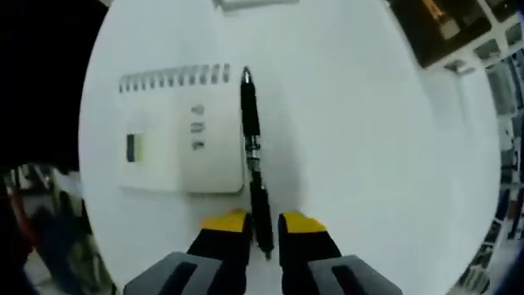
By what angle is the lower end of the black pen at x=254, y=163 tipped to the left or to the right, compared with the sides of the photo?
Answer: right by 7°
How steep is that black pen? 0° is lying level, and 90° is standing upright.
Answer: 2°
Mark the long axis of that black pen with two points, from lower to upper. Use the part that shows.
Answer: x=267, y=259 and x=245, y=67
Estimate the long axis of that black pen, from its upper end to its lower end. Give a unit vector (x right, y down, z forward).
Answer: (0.11, 0.99, -0.01)
